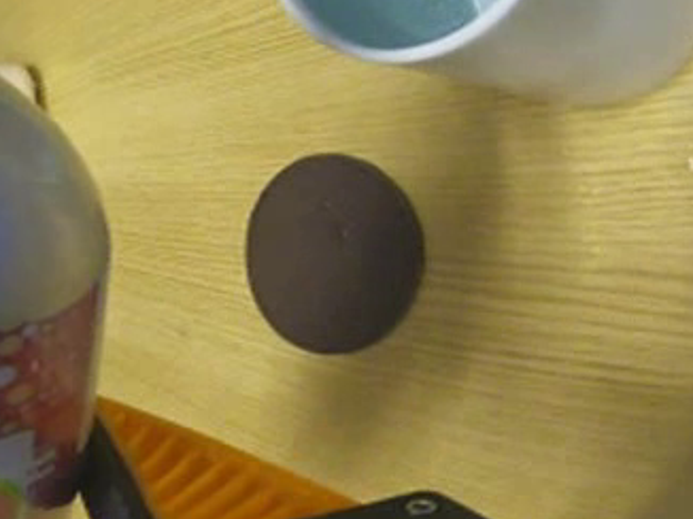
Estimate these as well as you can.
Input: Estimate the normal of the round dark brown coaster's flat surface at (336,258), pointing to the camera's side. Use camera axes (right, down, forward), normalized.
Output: [-0.65, 0.10, -0.75]
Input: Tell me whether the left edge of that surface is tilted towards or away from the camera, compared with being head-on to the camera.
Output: away
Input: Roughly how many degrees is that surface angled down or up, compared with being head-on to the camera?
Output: down by 8°
